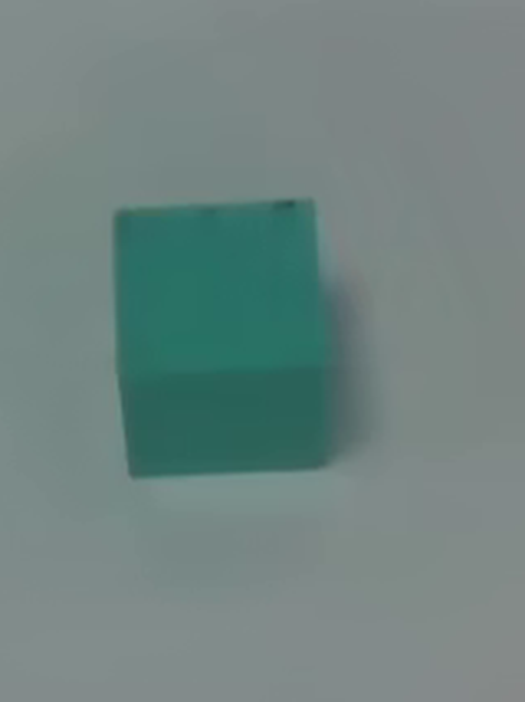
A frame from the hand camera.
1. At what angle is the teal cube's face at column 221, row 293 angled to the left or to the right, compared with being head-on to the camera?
Left by 3°.
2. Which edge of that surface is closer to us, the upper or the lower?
Lower.
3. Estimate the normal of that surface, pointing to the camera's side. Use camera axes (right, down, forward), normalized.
x=-0.02, y=-0.52, z=-0.85
